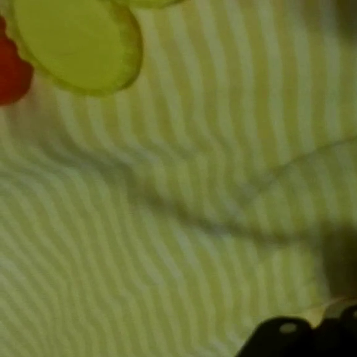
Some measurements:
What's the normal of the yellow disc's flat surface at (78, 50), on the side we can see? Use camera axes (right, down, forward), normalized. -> x=-0.43, y=0.45, z=-0.78
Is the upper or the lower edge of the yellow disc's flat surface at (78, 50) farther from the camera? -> lower
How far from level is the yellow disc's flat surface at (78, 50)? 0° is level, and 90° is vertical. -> 5 degrees
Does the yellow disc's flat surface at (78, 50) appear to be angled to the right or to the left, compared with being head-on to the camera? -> left
